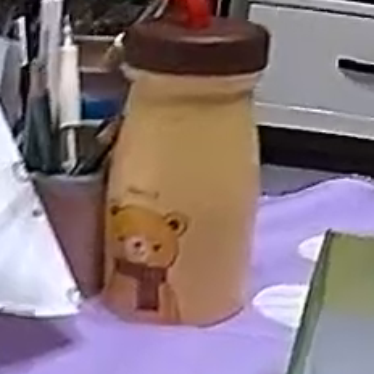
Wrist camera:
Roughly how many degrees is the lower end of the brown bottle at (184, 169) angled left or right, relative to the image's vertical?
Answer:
3° left
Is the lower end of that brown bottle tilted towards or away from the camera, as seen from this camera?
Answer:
away
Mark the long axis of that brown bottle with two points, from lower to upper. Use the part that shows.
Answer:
(179, 324) and (194, 17)
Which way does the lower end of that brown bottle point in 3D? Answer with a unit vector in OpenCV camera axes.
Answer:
(-0.02, 0.97, 0.26)
